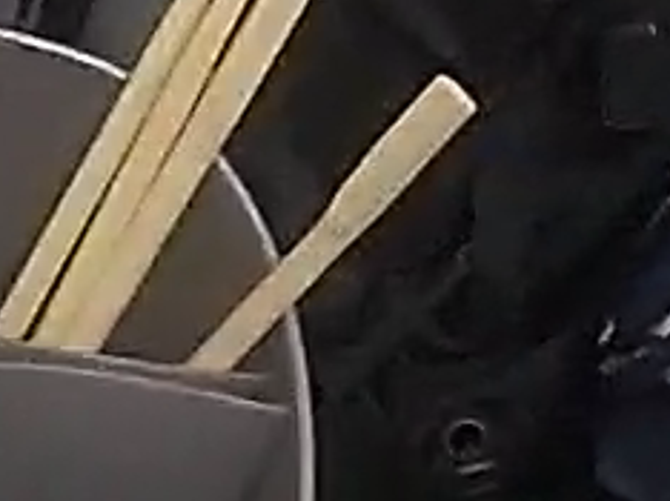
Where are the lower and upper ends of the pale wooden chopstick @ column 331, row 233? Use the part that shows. column 199, row 380 and column 462, row 87
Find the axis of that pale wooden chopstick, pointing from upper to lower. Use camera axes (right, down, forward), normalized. [-0.65, 0.71, 0.27]
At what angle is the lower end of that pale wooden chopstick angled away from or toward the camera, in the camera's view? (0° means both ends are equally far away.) 16 degrees away from the camera
